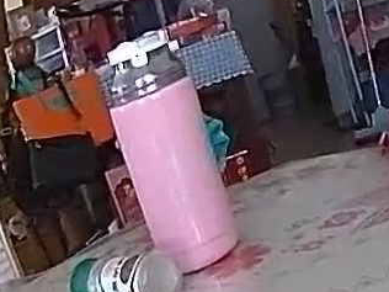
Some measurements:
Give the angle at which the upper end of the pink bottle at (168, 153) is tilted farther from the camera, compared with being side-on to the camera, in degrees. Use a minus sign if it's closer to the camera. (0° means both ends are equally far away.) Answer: -6
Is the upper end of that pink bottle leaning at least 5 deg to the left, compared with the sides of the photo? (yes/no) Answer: yes
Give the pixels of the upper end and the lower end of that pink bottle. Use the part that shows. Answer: (135, 39) and (208, 265)
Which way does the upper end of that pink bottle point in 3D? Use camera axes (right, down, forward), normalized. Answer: [-0.35, -0.93, -0.11]
